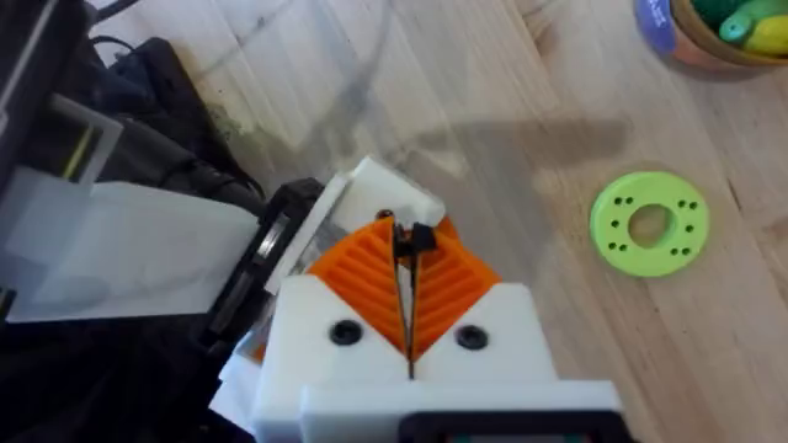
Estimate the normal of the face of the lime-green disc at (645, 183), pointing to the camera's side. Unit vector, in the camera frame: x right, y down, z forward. [-0.16, 0.19, -0.97]
